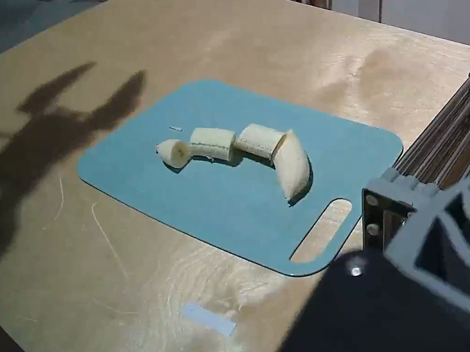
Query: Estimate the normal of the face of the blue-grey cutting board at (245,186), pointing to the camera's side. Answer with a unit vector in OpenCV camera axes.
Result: x=-0.17, y=-0.72, z=-0.67
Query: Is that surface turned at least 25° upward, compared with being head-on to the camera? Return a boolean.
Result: True
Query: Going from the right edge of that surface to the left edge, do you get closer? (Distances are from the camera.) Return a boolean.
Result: False
